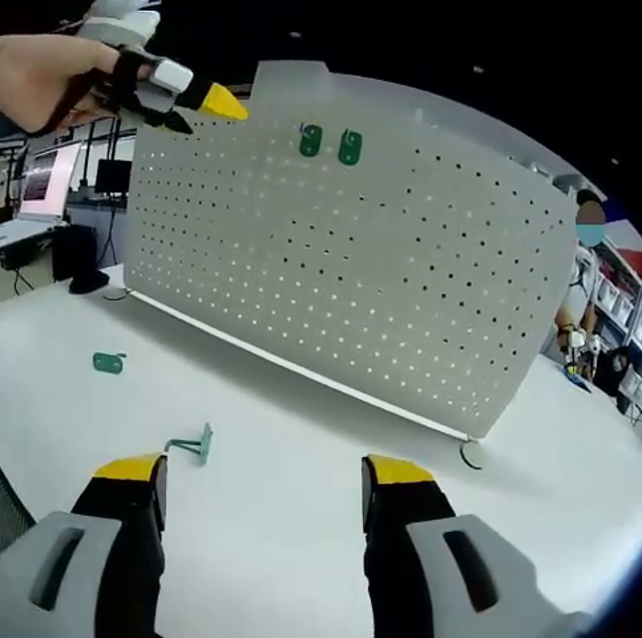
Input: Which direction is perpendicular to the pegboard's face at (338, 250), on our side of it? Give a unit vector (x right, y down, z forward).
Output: (-0.28, 0.30, -0.91)
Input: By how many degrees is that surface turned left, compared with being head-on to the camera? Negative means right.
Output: 12
